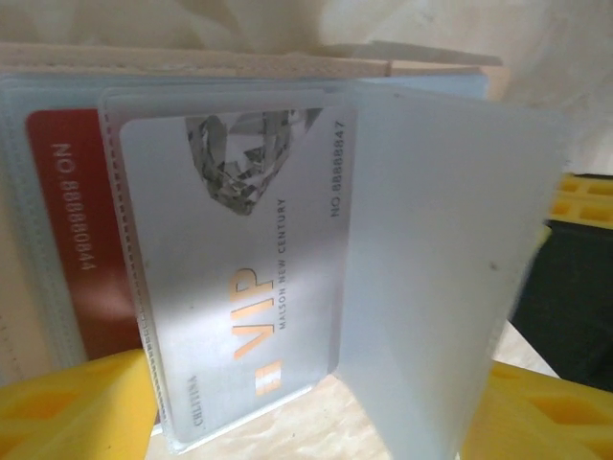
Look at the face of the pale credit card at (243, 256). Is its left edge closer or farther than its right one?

closer

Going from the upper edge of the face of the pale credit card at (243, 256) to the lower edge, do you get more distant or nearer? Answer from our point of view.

more distant

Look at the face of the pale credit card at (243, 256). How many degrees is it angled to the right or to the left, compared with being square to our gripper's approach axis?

right by 30 degrees

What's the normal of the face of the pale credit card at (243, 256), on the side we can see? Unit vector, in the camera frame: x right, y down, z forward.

x=0.50, y=0.37, z=-0.78

